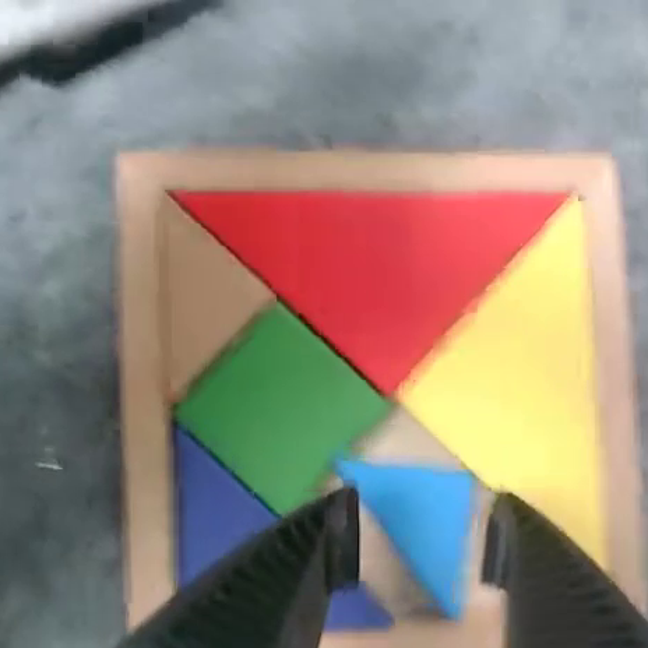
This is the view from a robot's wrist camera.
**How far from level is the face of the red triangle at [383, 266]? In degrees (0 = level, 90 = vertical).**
2 degrees.

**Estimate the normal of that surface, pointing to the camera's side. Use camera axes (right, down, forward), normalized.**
x=0.00, y=0.07, z=-1.00

